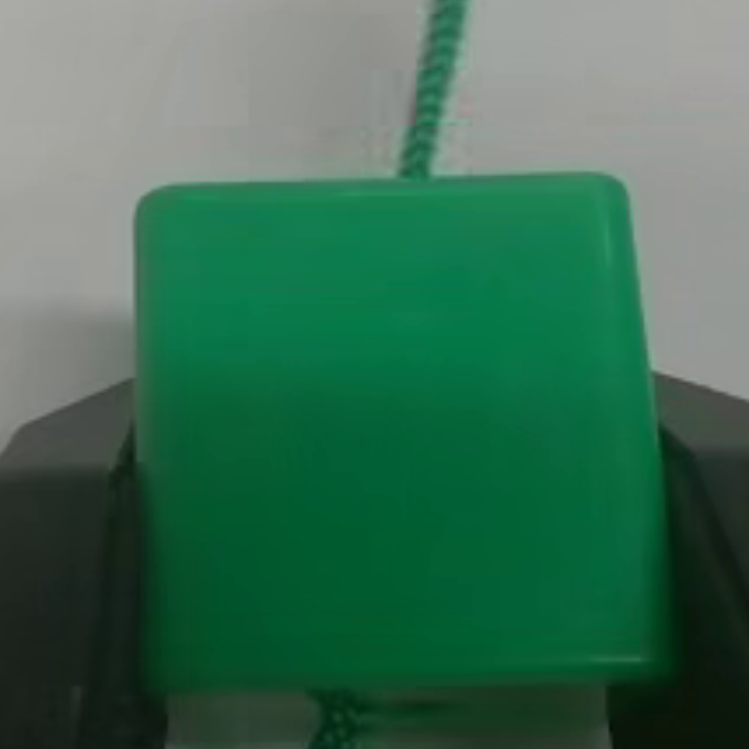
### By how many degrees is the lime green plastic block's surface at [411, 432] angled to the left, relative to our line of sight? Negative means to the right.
-3

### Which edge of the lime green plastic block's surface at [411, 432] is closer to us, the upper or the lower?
the lower edge

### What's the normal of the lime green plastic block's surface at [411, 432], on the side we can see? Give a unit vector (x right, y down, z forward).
[0.03, -0.28, -0.96]

